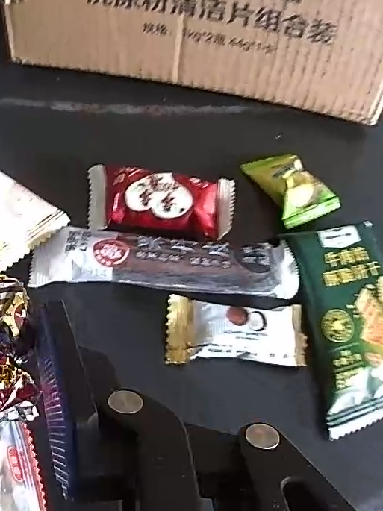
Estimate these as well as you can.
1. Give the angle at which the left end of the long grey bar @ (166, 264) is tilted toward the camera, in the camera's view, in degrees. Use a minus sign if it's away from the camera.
6
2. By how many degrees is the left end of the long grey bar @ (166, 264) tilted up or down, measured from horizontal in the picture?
up by 6 deg
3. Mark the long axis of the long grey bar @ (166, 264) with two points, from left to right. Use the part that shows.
(32, 248) and (298, 277)
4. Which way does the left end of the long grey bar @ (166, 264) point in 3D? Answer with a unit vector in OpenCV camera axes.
[-0.98, -0.11, -0.15]
